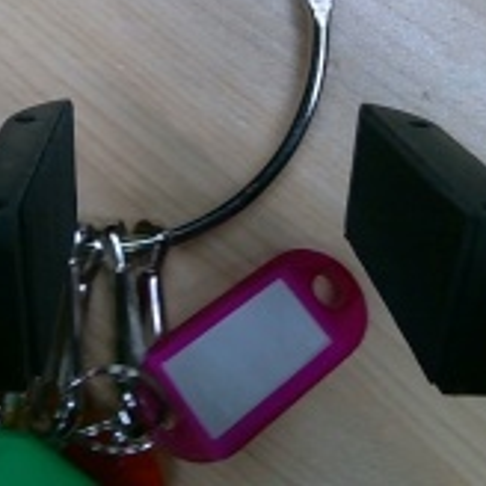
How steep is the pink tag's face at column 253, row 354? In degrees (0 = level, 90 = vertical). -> 29°
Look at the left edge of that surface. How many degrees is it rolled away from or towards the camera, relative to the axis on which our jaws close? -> 11° towards
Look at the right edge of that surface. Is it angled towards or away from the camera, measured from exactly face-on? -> away
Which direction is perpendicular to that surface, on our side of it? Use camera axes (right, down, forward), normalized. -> [0.31, -0.33, -0.89]
